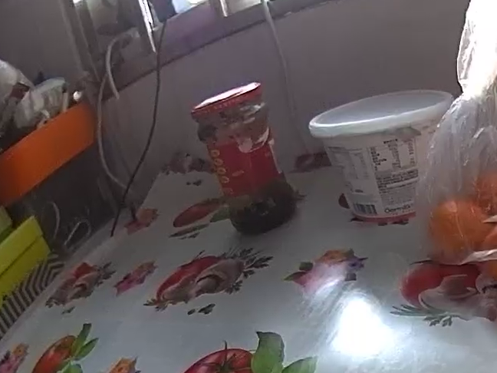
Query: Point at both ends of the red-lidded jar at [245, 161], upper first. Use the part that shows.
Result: [223, 93] and [270, 229]
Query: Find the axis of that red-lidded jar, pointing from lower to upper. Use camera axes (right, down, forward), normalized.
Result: x=-0.36, y=-0.89, z=-0.27
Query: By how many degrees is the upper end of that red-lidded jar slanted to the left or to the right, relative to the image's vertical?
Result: 19 deg left
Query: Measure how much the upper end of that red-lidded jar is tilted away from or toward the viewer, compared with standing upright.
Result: 0 deg
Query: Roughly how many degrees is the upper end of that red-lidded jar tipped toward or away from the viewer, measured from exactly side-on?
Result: 13 deg toward
